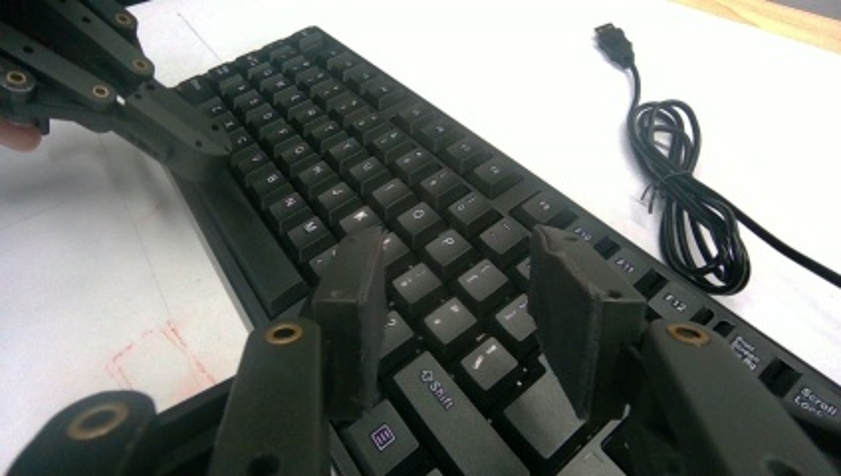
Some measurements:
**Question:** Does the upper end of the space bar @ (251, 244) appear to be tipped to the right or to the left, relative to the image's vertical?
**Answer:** left

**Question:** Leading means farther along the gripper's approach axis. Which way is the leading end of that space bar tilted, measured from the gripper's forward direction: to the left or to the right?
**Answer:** left

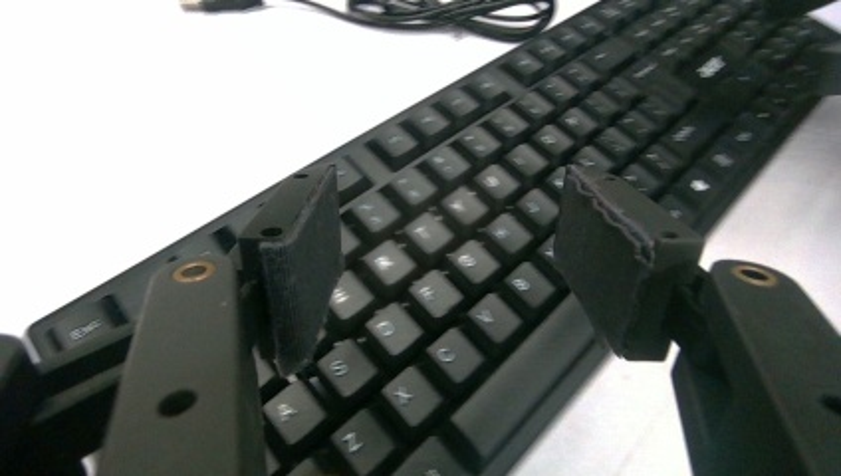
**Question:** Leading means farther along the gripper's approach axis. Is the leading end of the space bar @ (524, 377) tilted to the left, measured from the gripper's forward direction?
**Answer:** no

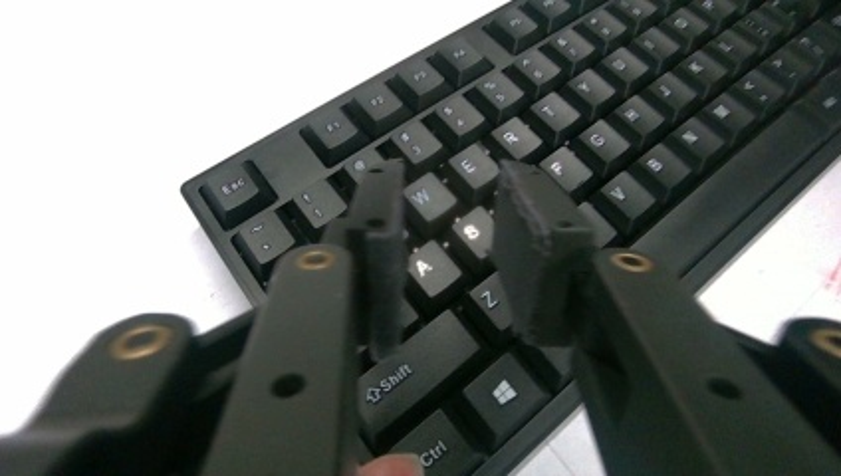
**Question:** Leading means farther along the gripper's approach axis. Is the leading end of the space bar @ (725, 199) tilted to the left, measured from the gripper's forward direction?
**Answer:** no

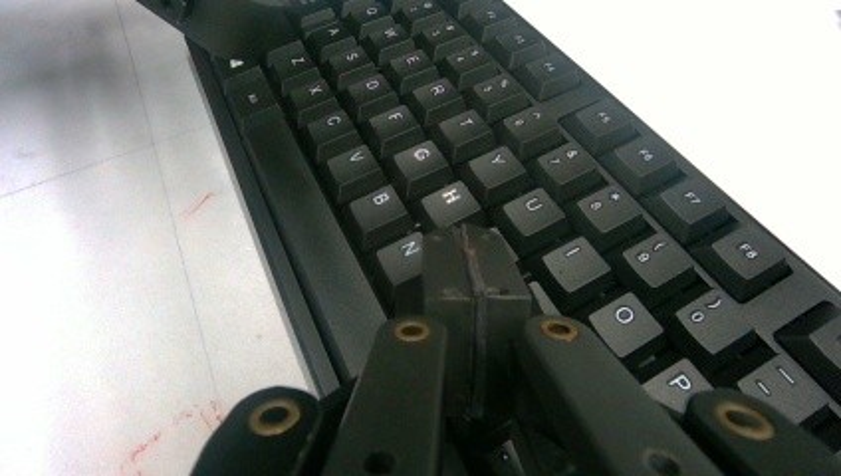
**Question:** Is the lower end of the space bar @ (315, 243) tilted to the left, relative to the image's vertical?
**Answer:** no

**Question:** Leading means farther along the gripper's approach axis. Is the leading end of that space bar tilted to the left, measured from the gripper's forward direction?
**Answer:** yes

